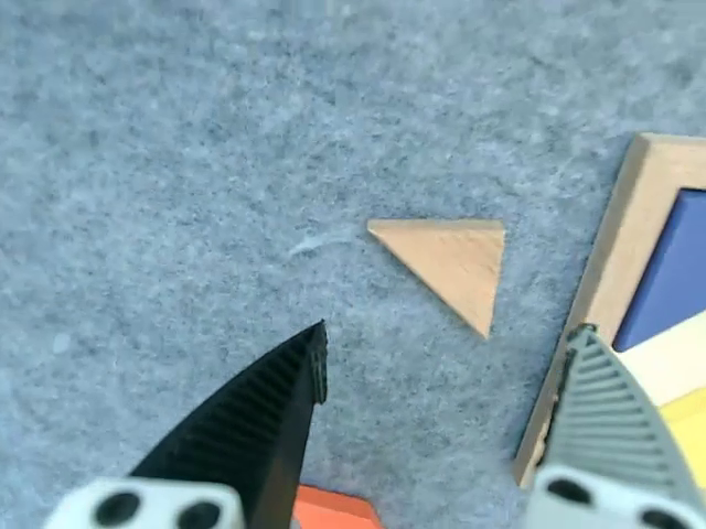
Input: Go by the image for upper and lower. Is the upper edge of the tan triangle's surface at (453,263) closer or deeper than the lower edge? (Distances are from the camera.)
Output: closer
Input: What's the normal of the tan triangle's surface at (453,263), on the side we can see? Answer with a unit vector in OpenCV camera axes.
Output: [-0.01, 0.47, -0.88]
